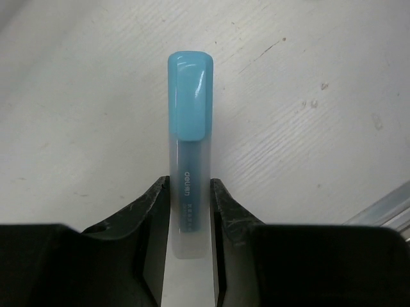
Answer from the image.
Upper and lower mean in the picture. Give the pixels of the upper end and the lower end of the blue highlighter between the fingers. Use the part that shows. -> <189, 51> and <189, 258>
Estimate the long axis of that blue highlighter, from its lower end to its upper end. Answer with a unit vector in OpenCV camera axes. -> (0.02, -0.97, -0.25)
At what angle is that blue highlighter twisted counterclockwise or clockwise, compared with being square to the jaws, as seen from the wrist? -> 1 degree CW
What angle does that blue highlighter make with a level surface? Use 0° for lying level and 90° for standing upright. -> 6 degrees
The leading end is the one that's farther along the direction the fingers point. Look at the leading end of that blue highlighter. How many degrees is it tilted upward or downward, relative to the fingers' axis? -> 54 degrees up
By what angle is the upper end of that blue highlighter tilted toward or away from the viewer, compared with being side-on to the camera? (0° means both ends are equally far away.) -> 17 degrees toward
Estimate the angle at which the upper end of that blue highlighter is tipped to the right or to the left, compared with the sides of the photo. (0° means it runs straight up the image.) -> 0 degrees
